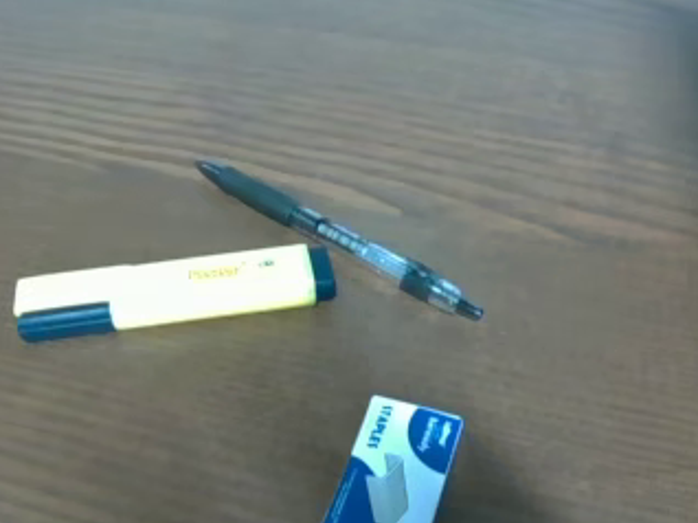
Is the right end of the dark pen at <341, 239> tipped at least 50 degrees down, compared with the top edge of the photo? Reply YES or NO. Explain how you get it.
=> Ends: right <483, 315>; left <196, 162>
Result: NO
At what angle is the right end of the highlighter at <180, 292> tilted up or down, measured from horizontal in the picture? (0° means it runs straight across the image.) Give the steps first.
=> Ends: right <333, 272>; left <14, 313>
Result: Up by 7 degrees
